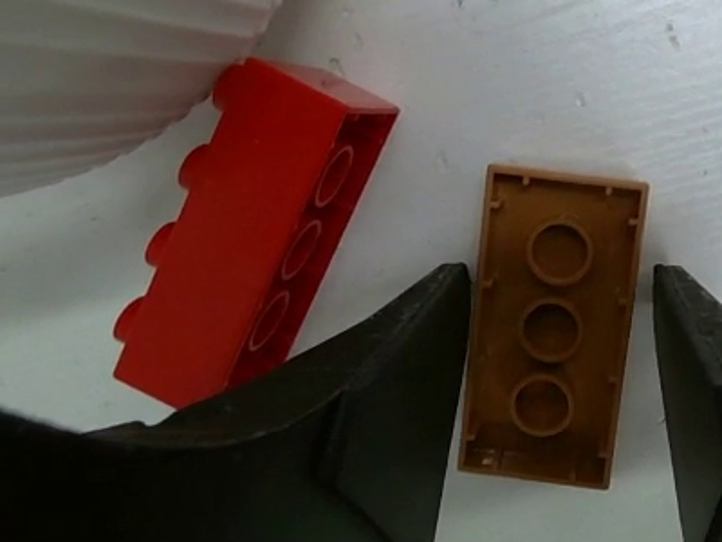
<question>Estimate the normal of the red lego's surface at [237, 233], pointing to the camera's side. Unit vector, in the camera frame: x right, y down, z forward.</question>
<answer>(-0.29, 0.23, -0.93)</answer>
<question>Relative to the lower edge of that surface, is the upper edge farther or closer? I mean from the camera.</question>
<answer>closer</answer>
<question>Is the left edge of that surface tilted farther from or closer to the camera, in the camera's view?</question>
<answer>farther</answer>
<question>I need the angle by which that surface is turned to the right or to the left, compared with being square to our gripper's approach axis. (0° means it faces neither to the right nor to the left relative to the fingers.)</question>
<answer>1° right</answer>
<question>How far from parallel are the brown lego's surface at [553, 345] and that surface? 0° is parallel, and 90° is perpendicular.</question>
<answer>6°</answer>
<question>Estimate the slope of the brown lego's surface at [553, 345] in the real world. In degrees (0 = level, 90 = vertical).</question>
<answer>3°</answer>
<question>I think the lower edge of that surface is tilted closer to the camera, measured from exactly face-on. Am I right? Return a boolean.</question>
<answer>false</answer>
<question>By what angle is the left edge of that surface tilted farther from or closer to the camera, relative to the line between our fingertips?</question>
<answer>4° farther</answer>
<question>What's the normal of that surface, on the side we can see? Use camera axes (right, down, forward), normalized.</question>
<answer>(-0.37, 0.17, -0.91)</answer>
